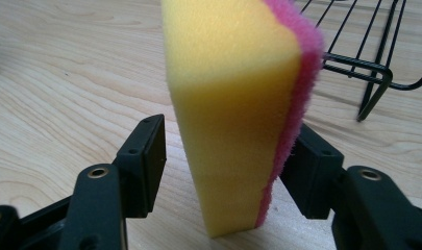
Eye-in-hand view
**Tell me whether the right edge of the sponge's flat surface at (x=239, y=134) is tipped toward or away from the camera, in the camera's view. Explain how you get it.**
Normal (right, down, forward): [0.13, 0.76, -0.64]
Result: Away from the camera.

